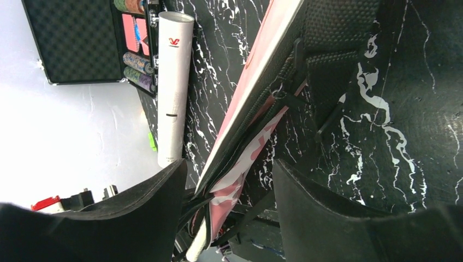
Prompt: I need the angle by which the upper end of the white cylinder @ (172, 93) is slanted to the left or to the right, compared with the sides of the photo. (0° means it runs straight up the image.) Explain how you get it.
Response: Ends: upper (174, 11); lower (171, 167)
Result: 1 deg right

